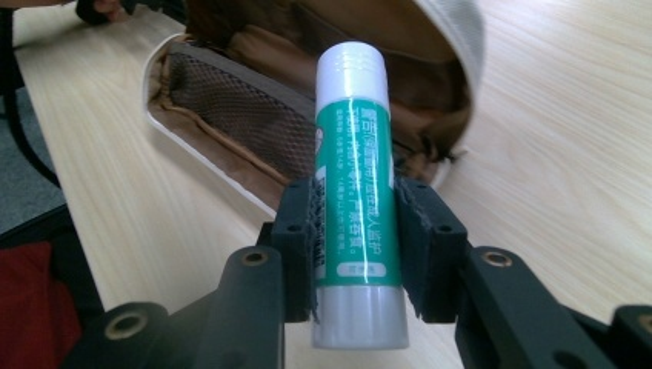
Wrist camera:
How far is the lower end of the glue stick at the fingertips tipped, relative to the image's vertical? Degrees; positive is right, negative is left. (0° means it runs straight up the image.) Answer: 2
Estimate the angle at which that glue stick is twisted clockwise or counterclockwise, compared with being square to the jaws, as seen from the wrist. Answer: 0 degrees
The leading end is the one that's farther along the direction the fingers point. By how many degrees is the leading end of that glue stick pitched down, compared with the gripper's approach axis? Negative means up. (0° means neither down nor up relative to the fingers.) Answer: -46
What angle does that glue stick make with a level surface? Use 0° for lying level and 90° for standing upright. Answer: 8 degrees
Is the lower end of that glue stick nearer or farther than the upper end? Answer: Nearer
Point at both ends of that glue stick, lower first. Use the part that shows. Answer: (360,348) and (349,42)
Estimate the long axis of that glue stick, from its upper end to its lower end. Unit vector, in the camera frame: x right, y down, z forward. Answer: x=0.00, y=0.90, z=-0.44
